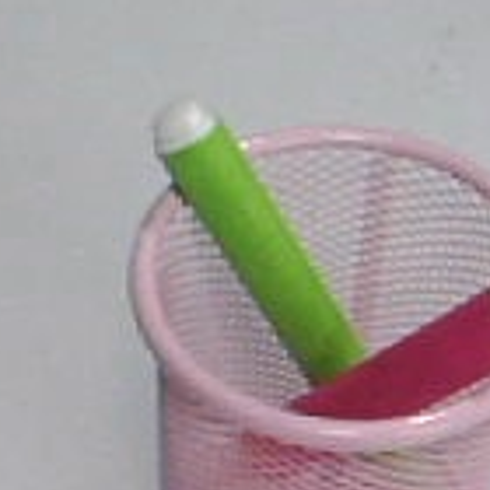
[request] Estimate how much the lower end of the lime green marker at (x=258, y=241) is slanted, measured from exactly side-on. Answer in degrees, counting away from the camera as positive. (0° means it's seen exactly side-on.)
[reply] 25
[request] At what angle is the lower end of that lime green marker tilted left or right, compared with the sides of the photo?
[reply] 34 deg right
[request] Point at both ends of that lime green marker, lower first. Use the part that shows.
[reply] (x=344, y=371) and (x=169, y=107)
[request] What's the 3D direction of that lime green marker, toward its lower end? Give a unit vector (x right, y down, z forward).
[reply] x=0.51, y=0.75, z=0.41
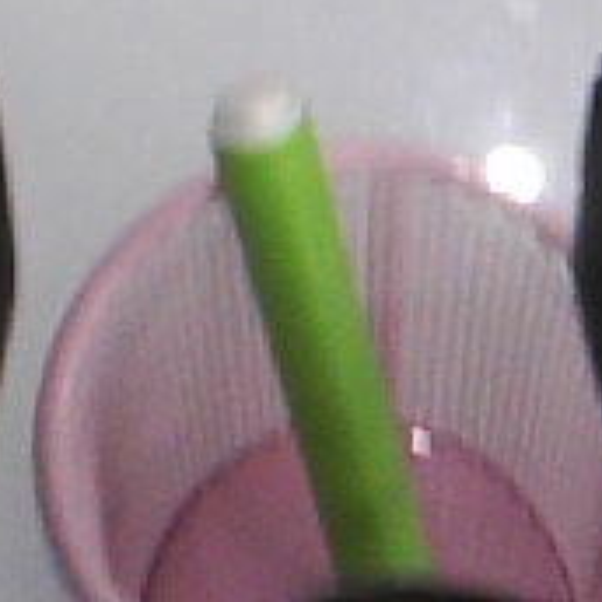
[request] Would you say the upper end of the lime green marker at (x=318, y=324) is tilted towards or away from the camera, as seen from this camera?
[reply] towards the camera
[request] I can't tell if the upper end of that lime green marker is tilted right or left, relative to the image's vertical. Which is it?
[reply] left
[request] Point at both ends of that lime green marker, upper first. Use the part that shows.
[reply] (x=253, y=86) and (x=391, y=586)
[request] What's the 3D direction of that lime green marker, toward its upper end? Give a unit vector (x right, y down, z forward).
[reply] x=-0.23, y=-0.80, z=-0.56
